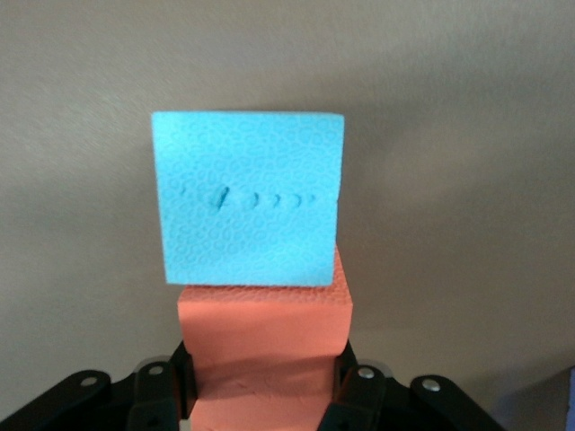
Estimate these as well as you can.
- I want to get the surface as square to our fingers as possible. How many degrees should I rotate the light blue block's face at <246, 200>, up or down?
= Turn it 13° up.
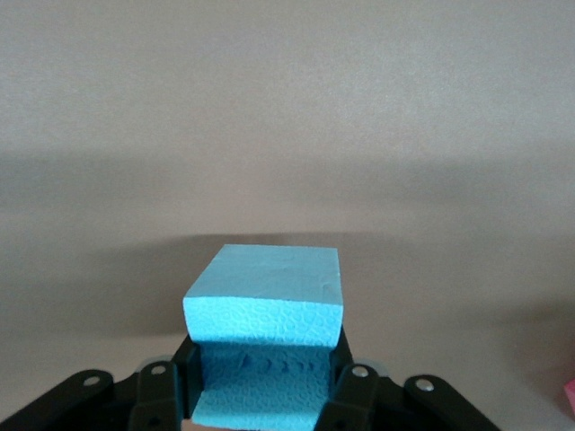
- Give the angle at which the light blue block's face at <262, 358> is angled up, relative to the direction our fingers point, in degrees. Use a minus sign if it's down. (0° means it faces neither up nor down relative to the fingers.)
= -6
